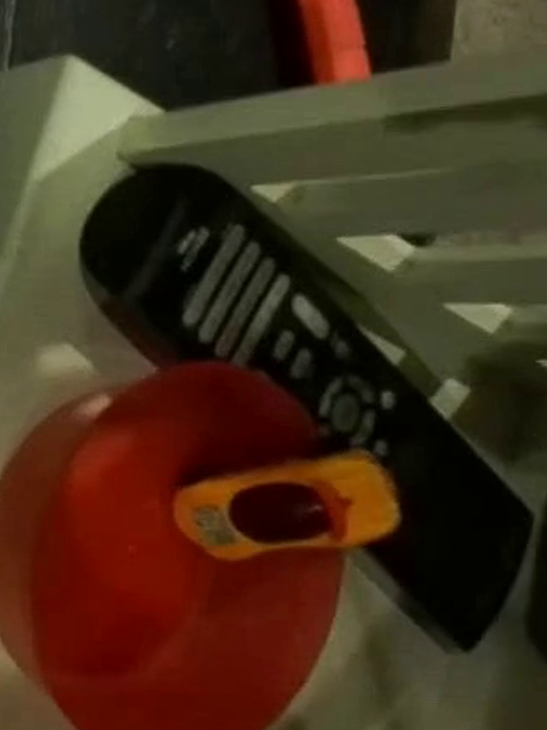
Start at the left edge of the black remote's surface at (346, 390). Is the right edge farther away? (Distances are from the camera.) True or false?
True

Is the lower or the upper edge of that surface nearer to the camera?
The upper edge

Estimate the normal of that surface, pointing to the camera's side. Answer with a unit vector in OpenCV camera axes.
x=0.72, y=0.10, z=-0.69

